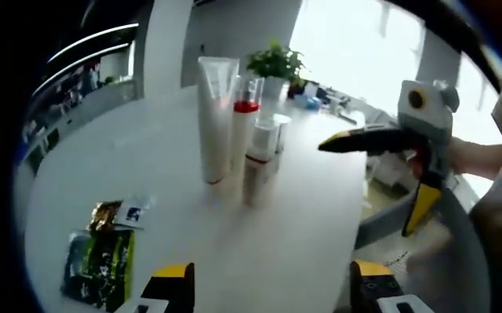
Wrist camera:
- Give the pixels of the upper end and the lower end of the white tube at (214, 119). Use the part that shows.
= (218, 56) and (216, 183)
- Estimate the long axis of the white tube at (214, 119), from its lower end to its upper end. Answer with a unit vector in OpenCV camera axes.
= x=0.09, y=-0.86, z=-0.51
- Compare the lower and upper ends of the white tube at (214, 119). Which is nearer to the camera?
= Upper.
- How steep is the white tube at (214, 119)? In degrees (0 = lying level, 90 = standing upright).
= 88 degrees.
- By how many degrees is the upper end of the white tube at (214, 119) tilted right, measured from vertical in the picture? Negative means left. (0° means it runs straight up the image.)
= 1
